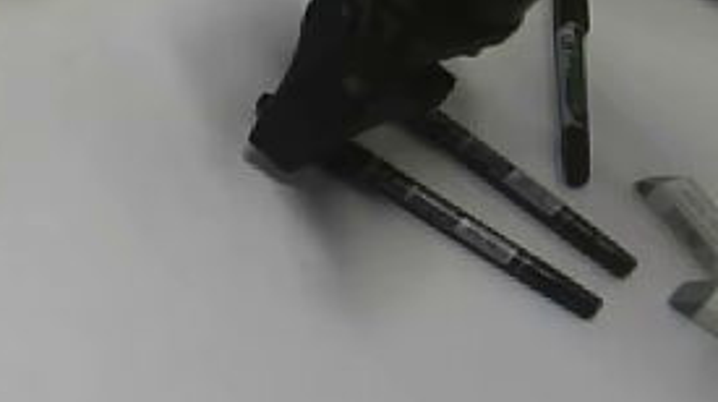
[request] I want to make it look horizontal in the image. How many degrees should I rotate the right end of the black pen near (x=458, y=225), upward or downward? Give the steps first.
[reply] Ends: right (x=597, y=310); left (x=331, y=147)
Result: Turn it 32° upward.
